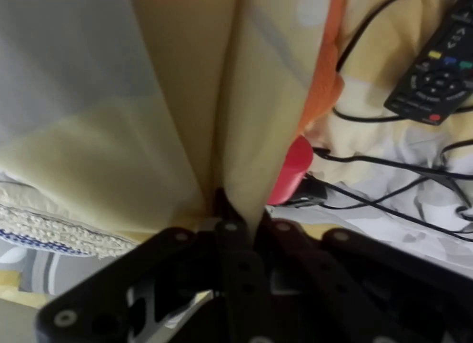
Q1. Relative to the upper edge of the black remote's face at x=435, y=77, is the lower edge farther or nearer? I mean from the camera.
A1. farther

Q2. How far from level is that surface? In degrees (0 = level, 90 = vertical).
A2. 20 deg

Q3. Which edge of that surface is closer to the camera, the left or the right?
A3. right

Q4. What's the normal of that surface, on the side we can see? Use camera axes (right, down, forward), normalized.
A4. [-0.46, 0.78, -0.43]

